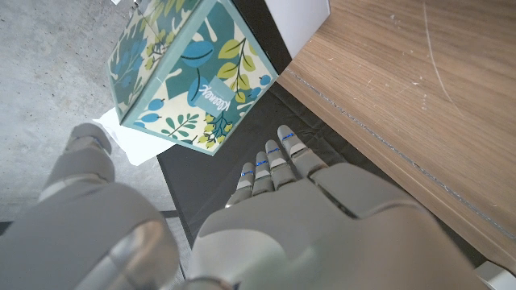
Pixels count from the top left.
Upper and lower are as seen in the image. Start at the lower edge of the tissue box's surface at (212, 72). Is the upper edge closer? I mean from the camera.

Yes.

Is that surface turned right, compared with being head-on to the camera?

Yes.

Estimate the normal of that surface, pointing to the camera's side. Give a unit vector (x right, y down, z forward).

(0.55, 0.65, -0.53)

